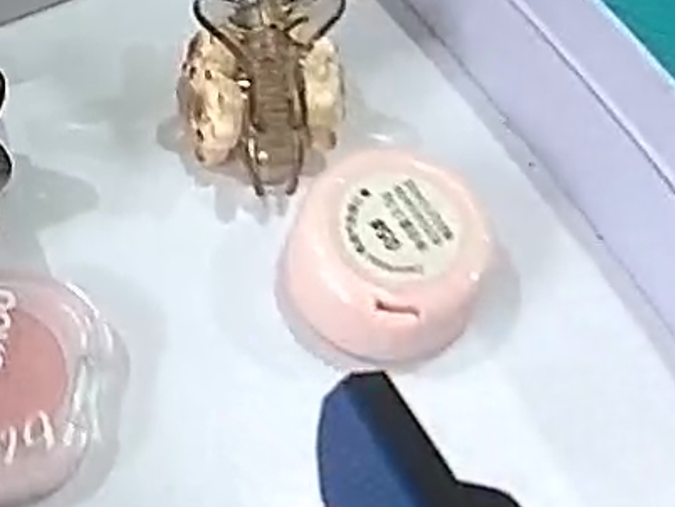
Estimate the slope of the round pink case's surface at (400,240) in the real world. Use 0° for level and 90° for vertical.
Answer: 1 degree.
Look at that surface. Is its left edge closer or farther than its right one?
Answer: Closer.
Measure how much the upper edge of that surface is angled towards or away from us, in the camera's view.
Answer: 31 degrees away from us.
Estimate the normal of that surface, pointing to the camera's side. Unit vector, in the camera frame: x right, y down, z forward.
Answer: [0.18, -0.49, -0.85]
